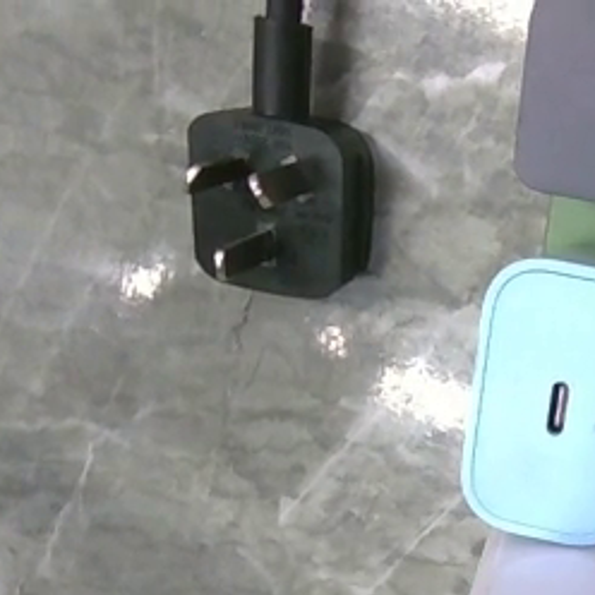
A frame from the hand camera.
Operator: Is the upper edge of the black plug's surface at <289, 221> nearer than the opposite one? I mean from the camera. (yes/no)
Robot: Yes.
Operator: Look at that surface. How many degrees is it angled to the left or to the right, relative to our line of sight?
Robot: 24 deg left.
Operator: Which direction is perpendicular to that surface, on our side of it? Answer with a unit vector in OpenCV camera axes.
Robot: [-0.39, 0.23, -0.89]
